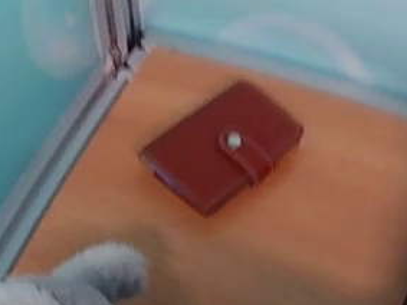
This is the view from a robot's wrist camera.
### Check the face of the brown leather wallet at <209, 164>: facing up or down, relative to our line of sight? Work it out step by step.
Normal (right, down, forward): (-0.02, -0.58, -0.82)
Result: up

